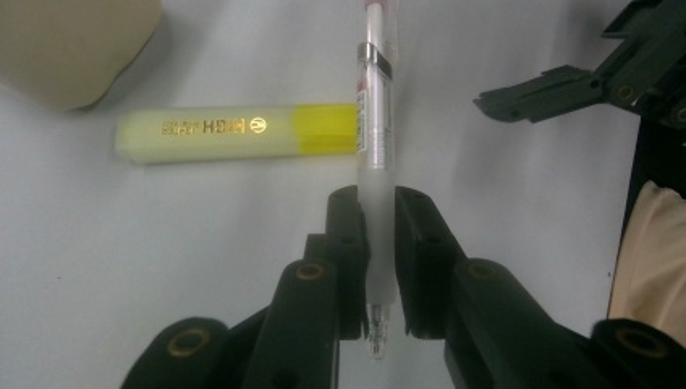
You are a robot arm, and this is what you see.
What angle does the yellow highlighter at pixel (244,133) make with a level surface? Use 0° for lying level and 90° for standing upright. 0°.
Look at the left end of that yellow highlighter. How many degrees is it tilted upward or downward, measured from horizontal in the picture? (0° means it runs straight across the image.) 1° down.
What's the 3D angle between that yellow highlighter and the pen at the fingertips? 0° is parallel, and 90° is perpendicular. 90°.
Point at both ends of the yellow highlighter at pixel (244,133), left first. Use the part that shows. (113,135) and (355,130)
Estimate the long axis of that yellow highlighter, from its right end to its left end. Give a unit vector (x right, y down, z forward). x=-0.99, y=0.04, z=-0.12
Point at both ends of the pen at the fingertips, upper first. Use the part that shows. (370,0) and (383,359)
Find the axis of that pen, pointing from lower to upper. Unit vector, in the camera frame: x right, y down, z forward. x=-0.03, y=-1.00, z=0.02
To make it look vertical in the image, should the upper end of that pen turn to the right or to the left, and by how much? Turn it 2° right.
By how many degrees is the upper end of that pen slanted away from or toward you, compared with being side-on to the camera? 3° away.
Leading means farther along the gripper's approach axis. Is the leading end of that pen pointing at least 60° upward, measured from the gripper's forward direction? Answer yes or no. Yes.
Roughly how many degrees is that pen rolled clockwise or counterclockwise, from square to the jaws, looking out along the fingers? 2° CCW.
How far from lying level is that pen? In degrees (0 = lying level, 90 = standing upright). 14°.
